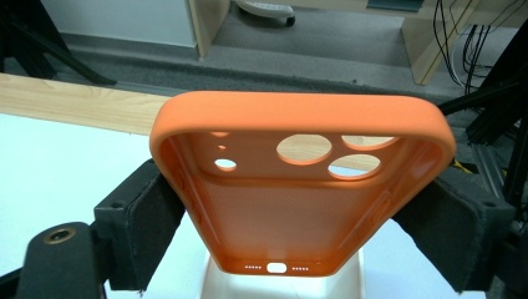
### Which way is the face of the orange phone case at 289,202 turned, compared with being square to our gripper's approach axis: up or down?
down

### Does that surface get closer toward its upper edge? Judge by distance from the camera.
yes

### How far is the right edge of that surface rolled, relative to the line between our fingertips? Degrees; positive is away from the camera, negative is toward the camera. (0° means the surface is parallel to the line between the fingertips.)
-3

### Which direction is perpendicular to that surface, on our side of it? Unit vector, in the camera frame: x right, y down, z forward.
(-0.05, 0.77, -0.64)

